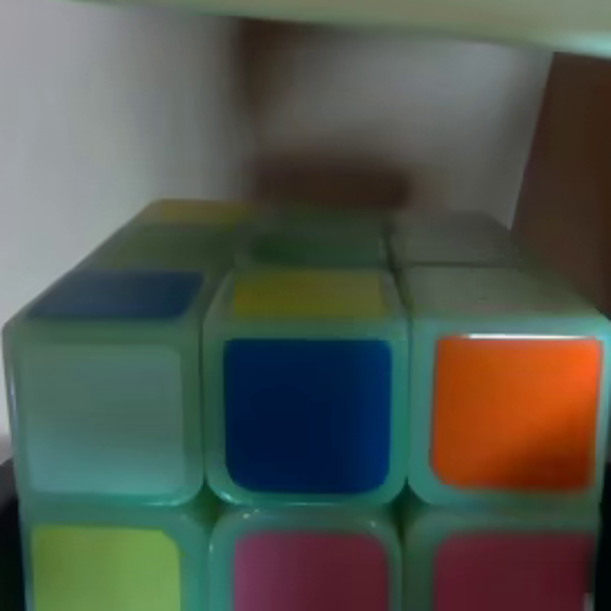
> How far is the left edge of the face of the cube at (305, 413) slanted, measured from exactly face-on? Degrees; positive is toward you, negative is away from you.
-3
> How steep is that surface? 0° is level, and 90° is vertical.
7°
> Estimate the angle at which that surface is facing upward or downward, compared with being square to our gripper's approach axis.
8° up
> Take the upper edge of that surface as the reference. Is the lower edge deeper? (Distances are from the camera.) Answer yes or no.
yes
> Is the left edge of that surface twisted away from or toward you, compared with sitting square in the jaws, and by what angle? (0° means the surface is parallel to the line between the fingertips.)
3° away
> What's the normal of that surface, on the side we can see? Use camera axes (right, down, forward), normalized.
x=-0.05, y=0.41, z=-0.91
